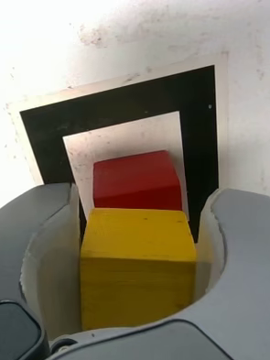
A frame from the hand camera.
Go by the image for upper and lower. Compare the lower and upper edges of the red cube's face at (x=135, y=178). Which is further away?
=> The upper edge.
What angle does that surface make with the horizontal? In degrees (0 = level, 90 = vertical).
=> 88°.
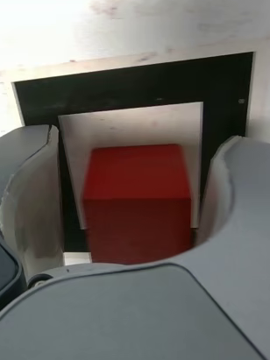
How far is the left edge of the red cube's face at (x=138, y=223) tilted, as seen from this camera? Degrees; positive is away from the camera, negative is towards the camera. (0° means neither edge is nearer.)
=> 2
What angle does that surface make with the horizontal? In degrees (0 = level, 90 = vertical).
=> 6°.
